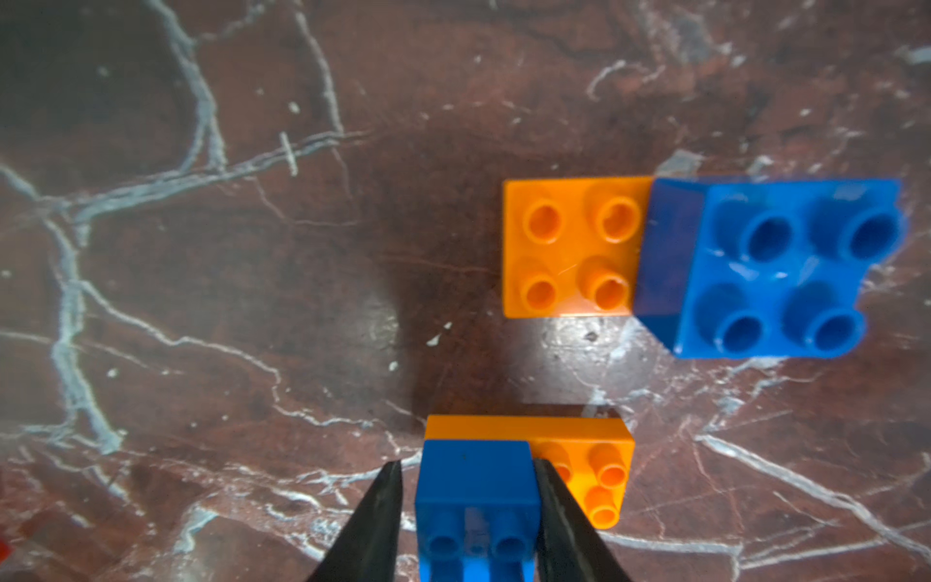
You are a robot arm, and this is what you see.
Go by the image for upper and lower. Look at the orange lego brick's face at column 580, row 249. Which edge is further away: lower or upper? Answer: The lower edge
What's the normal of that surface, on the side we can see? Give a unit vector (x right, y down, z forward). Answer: x=-0.06, y=0.35, z=-0.94
